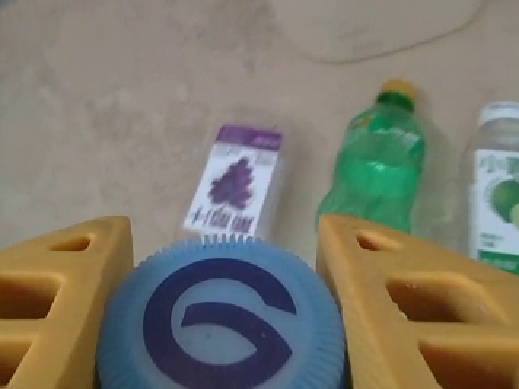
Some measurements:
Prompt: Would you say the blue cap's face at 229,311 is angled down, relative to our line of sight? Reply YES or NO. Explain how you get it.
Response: Normal (right, down, forward): (0.02, -0.66, -0.75)
Result: NO

